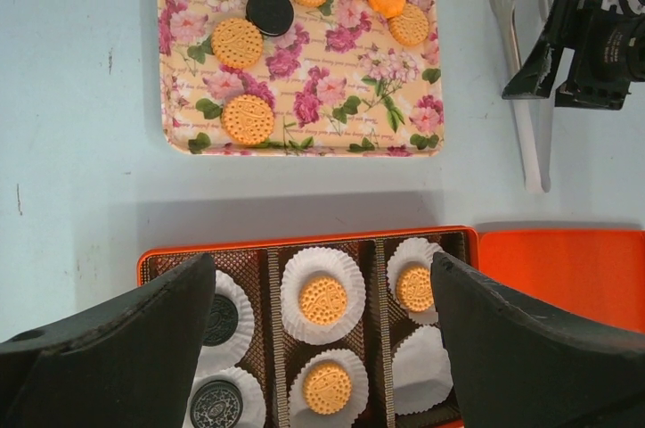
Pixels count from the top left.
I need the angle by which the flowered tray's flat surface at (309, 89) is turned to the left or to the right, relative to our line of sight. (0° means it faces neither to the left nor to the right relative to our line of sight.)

right by 18°

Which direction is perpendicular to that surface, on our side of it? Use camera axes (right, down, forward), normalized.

(0.32, -0.03, -0.95)

